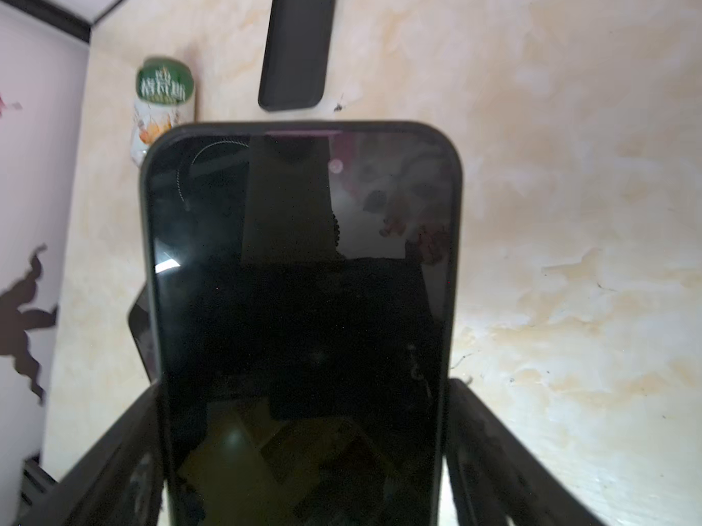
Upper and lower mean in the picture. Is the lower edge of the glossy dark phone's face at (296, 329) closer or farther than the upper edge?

Farther

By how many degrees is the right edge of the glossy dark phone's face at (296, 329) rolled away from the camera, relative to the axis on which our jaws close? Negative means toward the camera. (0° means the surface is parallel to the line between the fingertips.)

1

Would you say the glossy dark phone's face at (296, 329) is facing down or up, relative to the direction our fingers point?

Up

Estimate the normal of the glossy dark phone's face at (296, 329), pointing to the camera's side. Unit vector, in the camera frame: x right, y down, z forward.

(0.16, 0.30, -0.94)

